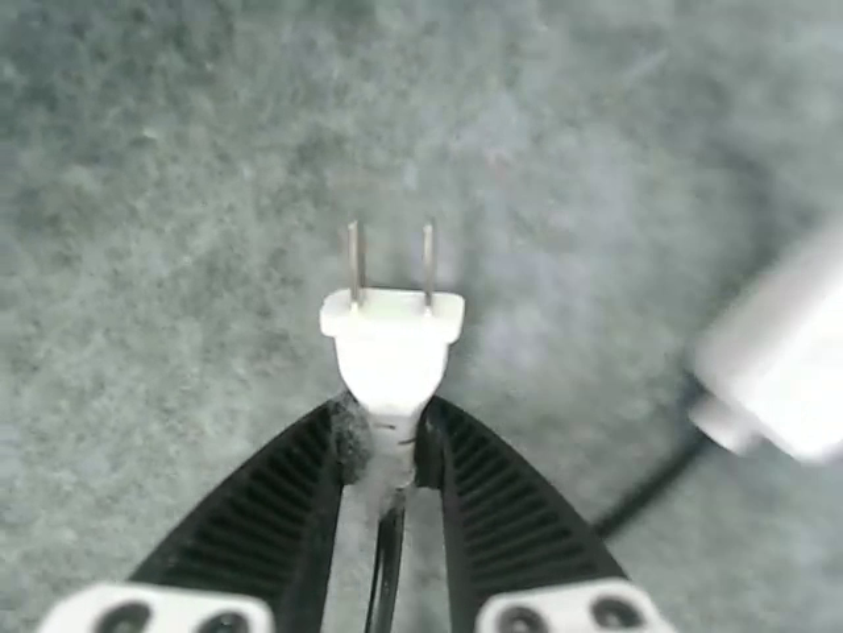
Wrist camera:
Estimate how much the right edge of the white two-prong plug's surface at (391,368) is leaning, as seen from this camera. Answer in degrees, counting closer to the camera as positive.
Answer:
2
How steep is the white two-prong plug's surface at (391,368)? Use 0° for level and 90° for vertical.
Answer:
11 degrees.
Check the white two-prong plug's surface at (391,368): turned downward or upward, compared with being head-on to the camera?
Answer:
Down.
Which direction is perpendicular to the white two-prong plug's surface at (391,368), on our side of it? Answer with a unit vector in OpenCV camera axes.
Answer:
x=0.01, y=0.51, z=-0.86
